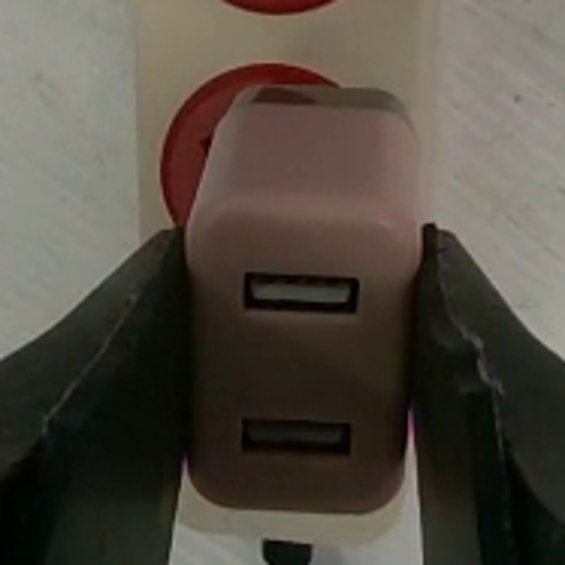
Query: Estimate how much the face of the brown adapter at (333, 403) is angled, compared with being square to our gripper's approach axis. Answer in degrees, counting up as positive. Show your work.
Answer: Normal (right, down, forward): x=-0.12, y=0.39, z=-0.91
Fingers: x=0.04, y=-0.85, z=0.52
Result: 35
